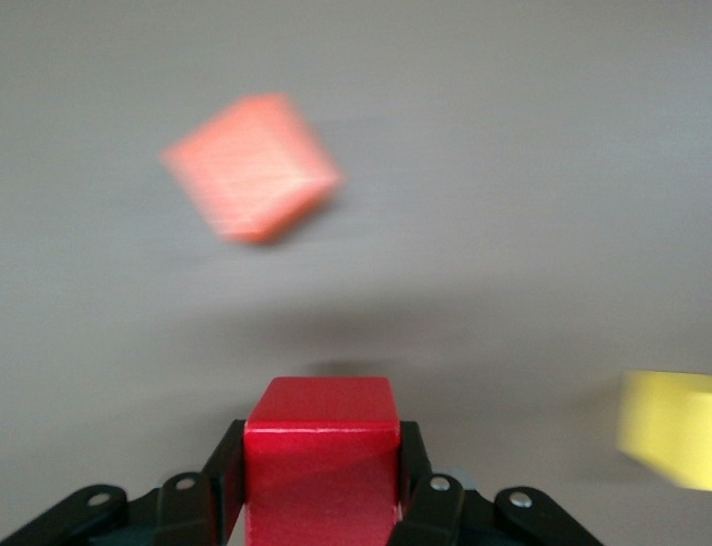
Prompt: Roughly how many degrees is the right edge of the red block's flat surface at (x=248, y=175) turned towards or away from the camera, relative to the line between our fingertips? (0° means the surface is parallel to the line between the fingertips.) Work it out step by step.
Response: Normal (right, down, forward): [0.15, 0.06, -0.99]
Line between the fingertips: [1.00, -0.02, 0.01]
Result: away from the camera by 8 degrees

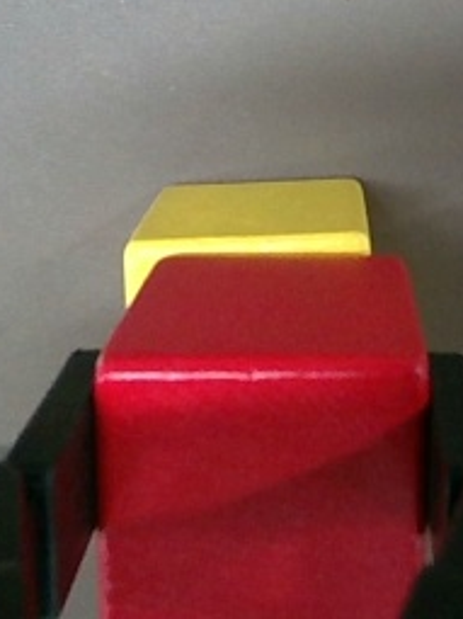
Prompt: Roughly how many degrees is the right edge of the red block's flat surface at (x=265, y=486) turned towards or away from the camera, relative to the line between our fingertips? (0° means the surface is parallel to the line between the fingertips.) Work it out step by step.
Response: Normal (right, down, forward): [-0.09, 0.41, -0.91]
Line between the fingertips: [0.99, 0.00, -0.10]
Result: 0 degrees

